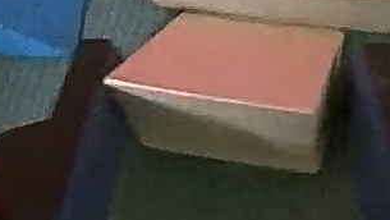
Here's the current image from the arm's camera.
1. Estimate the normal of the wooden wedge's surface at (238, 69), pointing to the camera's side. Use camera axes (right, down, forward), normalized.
(0.04, -0.82, -0.57)
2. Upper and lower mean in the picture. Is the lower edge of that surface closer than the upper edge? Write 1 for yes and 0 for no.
1
